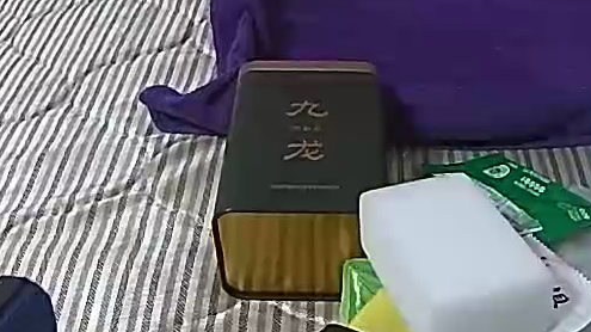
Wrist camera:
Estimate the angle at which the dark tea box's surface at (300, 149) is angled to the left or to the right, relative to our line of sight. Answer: Left by 3°.
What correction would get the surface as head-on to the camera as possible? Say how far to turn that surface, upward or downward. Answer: Turn it down by 49°.
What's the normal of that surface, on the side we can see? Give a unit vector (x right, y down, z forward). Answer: x=-0.04, y=-0.74, z=-0.67
